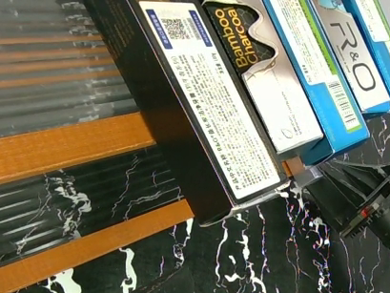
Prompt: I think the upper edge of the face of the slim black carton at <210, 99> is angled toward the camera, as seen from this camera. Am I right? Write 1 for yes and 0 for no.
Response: 0

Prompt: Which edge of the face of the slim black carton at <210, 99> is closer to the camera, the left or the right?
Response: the left edge

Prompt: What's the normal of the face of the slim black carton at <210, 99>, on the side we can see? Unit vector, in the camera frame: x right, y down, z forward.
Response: [0.38, -0.41, -0.83]

